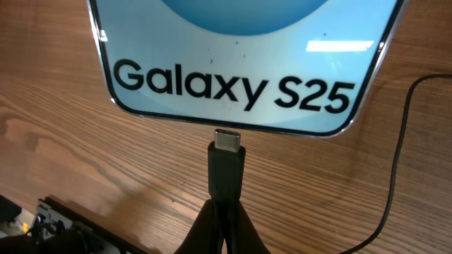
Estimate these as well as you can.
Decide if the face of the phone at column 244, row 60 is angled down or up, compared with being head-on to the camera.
down
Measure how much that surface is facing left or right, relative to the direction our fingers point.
6 degrees left
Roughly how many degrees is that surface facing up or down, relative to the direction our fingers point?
2 degrees down
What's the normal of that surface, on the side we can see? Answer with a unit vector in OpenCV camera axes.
[-0.11, 0.44, -0.89]
